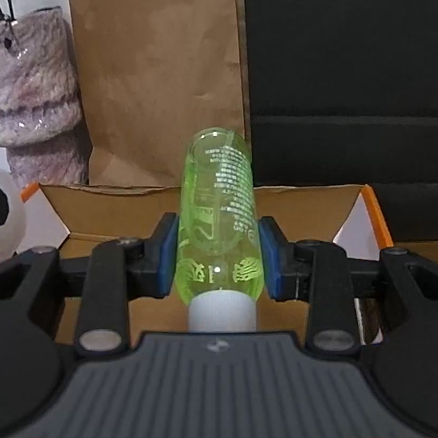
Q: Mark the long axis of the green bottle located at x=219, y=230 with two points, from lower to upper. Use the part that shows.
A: x=220, y=331 and x=218, y=128
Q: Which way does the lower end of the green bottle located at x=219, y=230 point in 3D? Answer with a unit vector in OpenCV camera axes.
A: x=0.01, y=0.72, z=-0.69
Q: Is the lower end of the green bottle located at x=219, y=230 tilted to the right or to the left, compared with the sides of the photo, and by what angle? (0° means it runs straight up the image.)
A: 1° right
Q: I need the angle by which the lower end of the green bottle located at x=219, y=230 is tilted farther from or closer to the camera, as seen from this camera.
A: 46° closer
